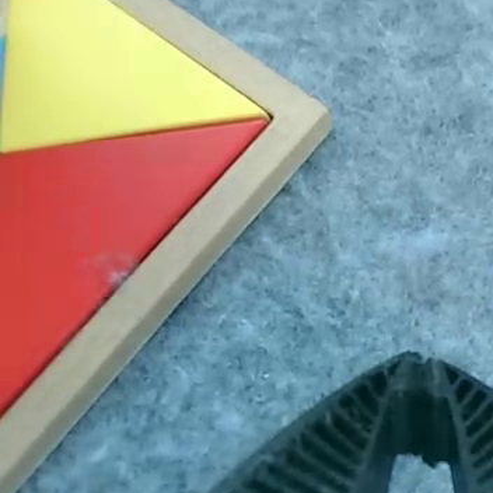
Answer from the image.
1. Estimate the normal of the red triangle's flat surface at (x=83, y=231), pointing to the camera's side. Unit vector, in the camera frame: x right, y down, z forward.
x=-0.31, y=-0.31, z=-0.90
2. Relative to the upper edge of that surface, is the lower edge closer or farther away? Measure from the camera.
closer
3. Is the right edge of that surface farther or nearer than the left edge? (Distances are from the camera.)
nearer
